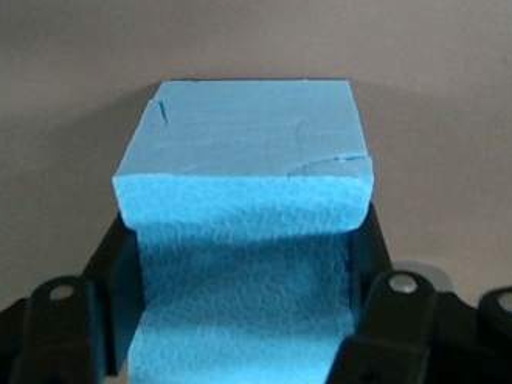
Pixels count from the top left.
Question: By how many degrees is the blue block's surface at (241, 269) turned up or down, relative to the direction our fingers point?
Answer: Down by 7 degrees.

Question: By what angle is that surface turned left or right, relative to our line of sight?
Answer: Left by 5 degrees.

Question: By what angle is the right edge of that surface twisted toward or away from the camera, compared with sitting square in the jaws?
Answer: Toward the camera by 1 degree.

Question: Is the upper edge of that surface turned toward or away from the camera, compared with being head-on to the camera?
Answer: Toward the camera.

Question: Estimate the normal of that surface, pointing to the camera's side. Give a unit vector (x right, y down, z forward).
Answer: (-0.05, 0.51, -0.86)

